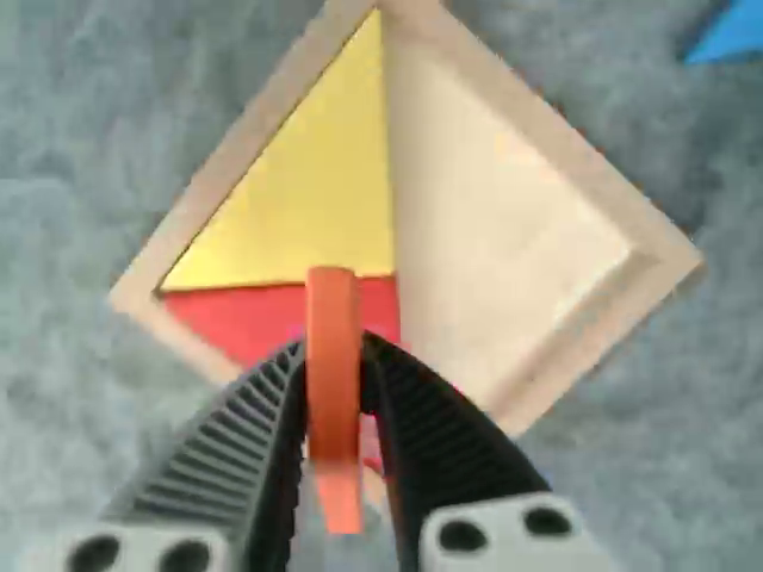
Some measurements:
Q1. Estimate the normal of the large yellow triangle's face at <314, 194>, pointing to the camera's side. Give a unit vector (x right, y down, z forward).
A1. x=-0.08, y=0.23, z=-0.97

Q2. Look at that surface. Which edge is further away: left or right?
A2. The left edge.

